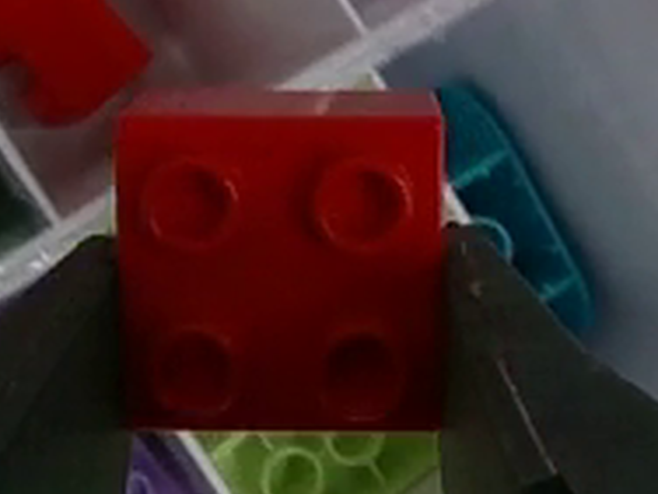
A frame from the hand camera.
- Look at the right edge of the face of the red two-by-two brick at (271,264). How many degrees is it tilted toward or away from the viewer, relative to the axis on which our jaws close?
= 1° toward
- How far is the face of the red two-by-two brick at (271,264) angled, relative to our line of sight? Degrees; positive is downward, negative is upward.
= 9
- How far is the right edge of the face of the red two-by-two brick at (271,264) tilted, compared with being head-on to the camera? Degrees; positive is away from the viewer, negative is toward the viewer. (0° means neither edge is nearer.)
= -4
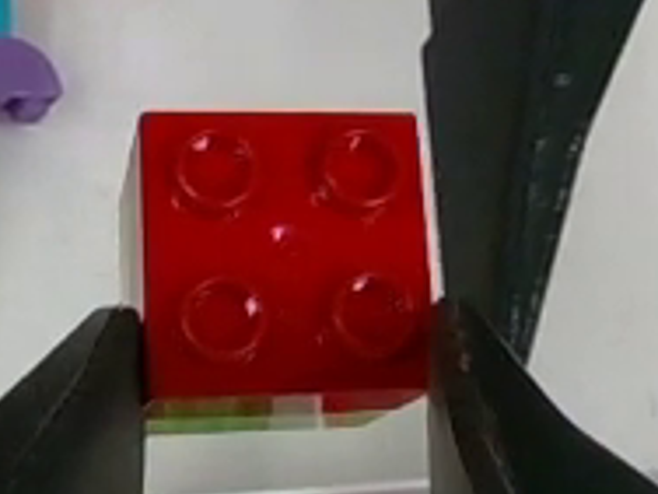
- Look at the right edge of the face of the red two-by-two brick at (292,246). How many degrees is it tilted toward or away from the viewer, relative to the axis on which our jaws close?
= 11° away
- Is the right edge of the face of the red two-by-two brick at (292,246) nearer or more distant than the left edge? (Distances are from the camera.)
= more distant
